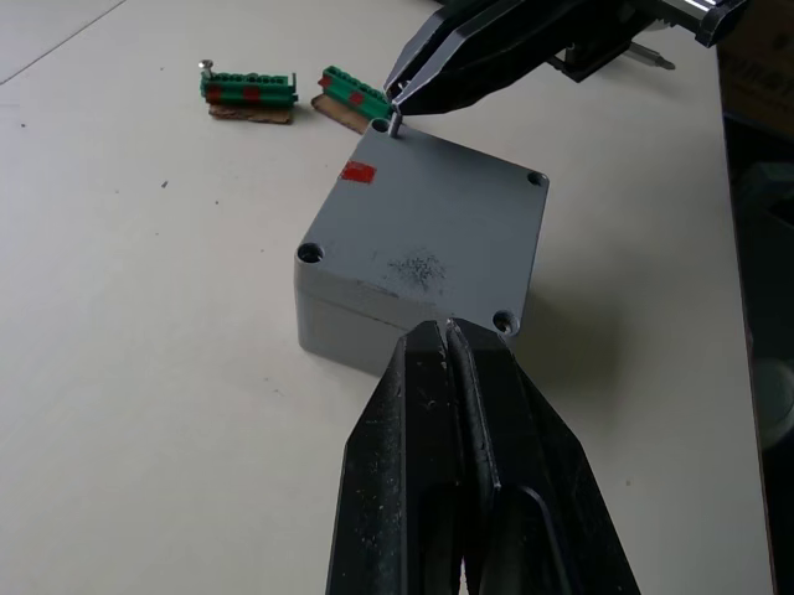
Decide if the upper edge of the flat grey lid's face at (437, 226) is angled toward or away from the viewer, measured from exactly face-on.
Away

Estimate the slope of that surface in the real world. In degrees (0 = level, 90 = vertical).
2 deg

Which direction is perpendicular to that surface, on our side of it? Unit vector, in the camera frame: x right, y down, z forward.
(0.14, -0.51, -0.85)

